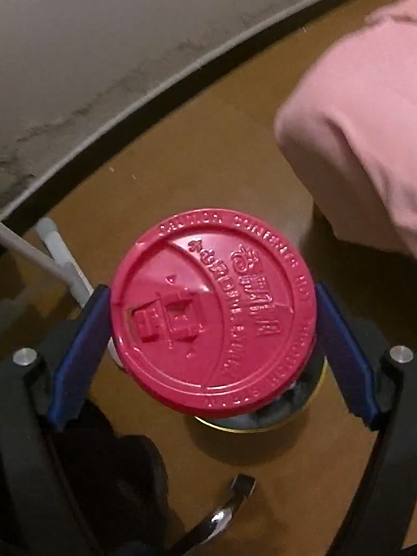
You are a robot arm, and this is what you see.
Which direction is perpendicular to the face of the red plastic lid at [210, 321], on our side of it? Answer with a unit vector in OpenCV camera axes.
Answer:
(-0.13, -0.25, -0.96)
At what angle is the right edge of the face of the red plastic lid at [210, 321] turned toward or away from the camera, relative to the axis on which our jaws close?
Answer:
toward the camera by 7°
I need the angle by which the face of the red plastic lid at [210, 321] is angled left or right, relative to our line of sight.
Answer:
left by 7°
